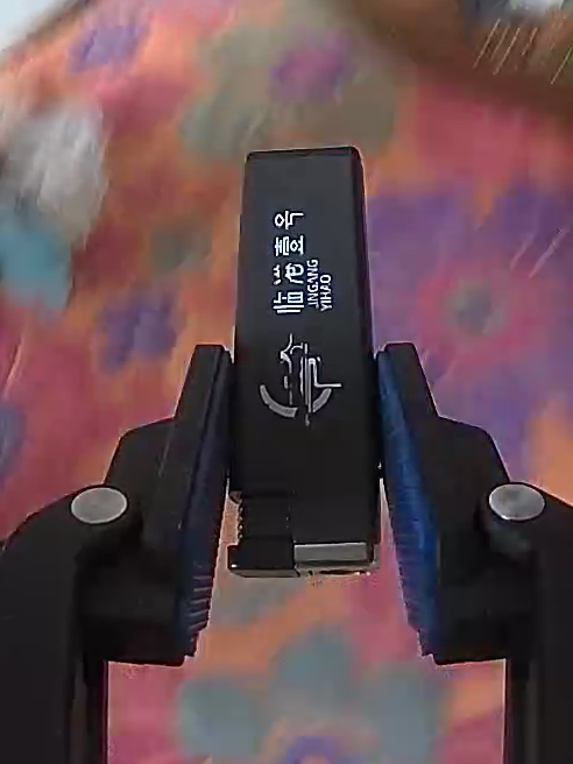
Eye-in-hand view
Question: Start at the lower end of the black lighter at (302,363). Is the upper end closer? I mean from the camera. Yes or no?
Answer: No.

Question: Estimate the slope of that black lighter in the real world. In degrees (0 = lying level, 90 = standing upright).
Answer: 13°.

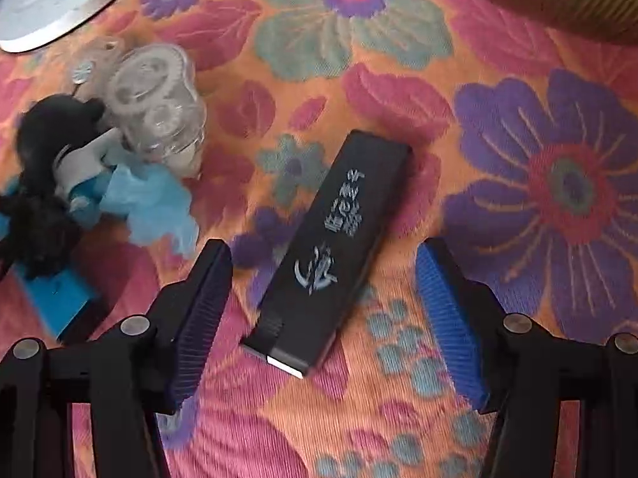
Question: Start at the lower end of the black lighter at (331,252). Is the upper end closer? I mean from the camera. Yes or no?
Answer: No.

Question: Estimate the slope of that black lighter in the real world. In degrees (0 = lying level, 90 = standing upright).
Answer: 1°.

